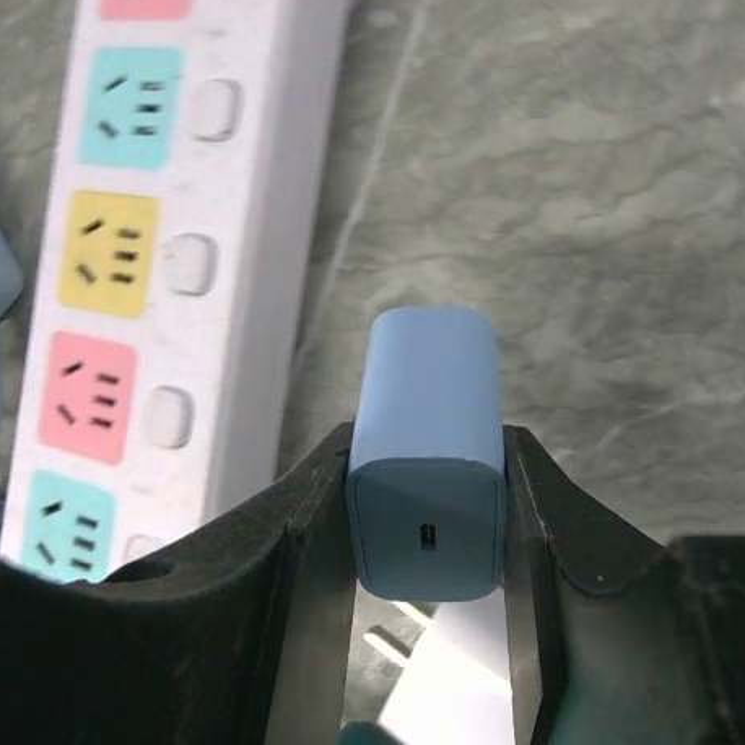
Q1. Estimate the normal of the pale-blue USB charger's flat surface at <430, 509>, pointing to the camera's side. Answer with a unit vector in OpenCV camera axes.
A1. x=-0.12, y=0.56, z=-0.82

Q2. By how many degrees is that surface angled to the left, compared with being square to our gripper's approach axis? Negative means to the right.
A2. 0

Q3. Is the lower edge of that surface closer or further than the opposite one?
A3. further

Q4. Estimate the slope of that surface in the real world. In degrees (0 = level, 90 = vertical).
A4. 39 degrees

